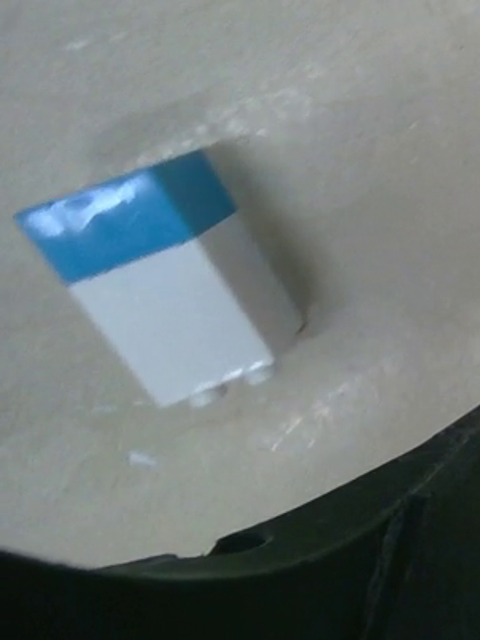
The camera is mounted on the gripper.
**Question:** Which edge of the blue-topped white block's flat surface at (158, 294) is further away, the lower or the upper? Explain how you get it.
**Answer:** Normal (right, down, forward): (-0.25, 0.36, -0.90)
Result: The lower edge.

